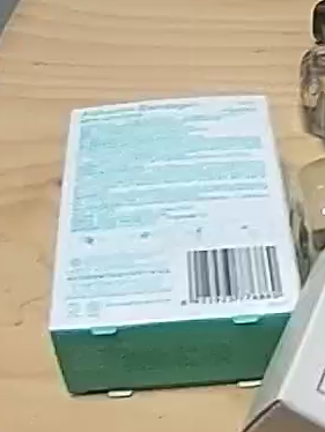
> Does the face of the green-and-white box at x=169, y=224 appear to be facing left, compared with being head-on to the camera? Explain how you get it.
Normal (right, down, forward): (-0.14, -0.72, -0.68)
Result: Yes.
